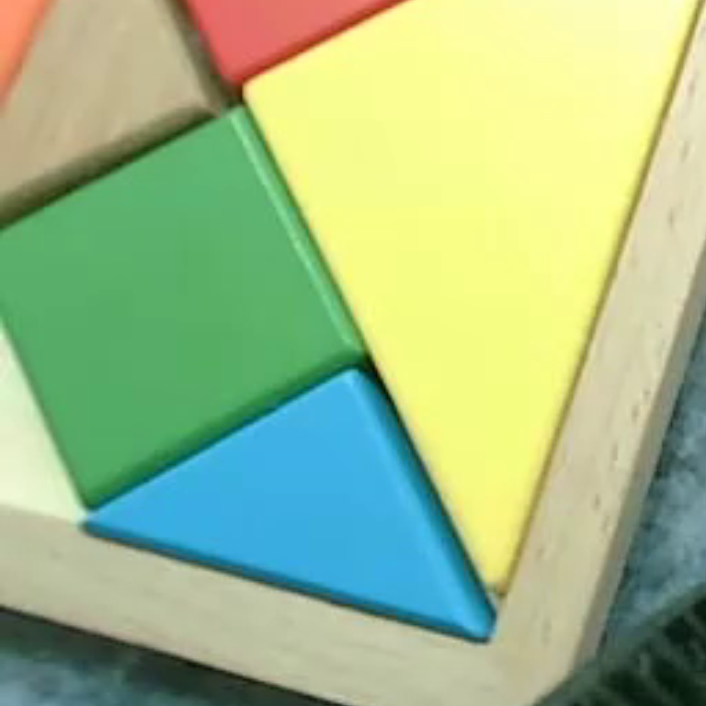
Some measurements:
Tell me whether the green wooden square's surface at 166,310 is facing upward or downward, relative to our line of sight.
upward
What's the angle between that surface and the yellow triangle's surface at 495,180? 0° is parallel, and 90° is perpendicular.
1 degree
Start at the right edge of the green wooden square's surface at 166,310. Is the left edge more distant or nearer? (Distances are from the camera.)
more distant
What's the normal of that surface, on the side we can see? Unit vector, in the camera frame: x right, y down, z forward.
(-0.41, -0.20, -0.89)
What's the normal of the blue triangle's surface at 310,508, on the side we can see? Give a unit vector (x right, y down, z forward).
(-0.40, -0.17, -0.90)
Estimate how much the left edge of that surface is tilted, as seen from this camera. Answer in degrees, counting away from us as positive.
26
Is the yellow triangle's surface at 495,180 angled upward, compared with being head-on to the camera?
yes
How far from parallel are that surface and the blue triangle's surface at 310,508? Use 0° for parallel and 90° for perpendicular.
2 degrees
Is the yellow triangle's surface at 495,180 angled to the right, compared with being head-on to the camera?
no
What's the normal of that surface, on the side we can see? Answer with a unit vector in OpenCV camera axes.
(-0.39, -0.20, -0.90)
